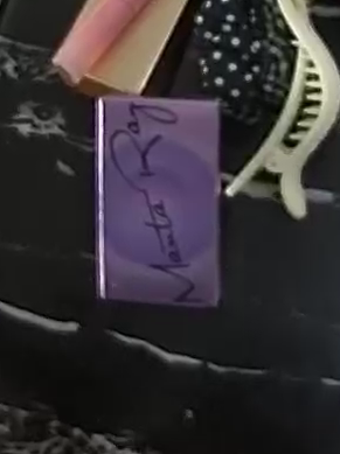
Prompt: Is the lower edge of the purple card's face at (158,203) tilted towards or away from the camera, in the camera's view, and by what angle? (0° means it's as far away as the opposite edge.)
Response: away by 13 degrees

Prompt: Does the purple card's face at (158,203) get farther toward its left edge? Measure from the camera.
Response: yes

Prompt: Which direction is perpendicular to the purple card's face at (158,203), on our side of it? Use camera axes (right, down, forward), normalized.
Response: (-0.19, 0.25, -0.95)

